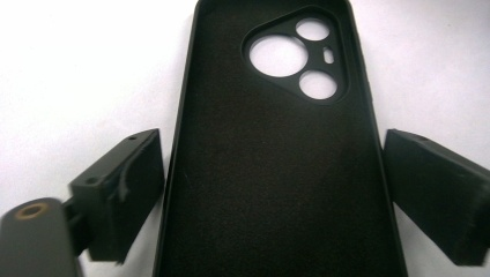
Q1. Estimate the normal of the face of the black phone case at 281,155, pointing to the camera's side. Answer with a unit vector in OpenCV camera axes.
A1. (0.00, -0.43, -0.90)

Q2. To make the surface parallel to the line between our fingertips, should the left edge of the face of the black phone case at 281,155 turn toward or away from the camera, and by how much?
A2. 0°.

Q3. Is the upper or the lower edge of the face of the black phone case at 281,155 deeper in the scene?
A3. Upper.

